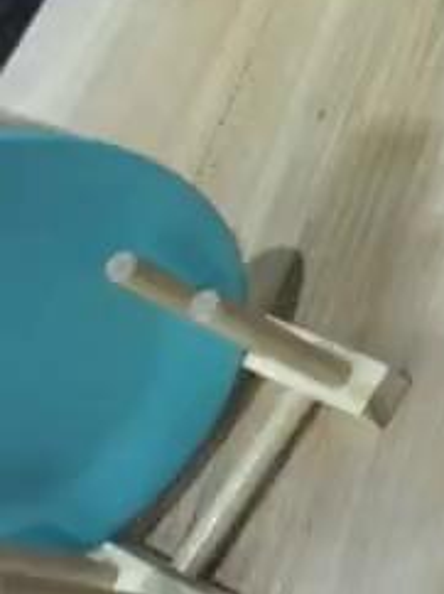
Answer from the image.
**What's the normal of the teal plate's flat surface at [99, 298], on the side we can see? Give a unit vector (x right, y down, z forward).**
[0.50, 0.36, -0.78]

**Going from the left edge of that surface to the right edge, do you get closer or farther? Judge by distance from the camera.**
farther

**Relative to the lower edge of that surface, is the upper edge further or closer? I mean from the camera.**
closer

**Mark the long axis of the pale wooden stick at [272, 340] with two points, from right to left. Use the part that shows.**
[348, 378] and [191, 300]

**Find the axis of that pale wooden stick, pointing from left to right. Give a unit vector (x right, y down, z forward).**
[0.56, 0.36, 0.74]

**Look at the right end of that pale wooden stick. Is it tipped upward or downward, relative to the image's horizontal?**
down

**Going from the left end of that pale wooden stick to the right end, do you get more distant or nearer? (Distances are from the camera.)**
more distant

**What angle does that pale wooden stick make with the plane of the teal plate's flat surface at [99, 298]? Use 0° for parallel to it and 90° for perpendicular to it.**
9 degrees

